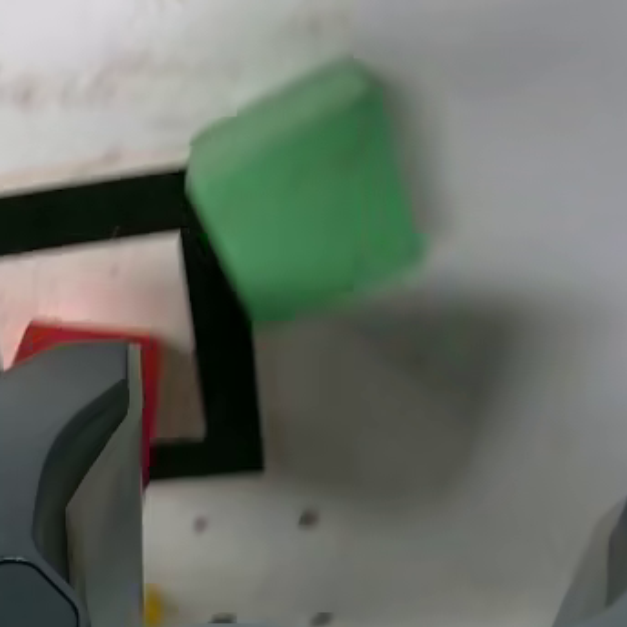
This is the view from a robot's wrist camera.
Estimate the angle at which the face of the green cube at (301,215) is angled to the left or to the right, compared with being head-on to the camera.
6 degrees to the right
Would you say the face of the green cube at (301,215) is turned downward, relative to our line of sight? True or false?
True
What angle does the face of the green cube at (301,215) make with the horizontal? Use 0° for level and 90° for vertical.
3 degrees
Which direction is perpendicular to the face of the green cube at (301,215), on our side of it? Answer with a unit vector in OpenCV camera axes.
x=0.11, y=0.42, z=-0.90
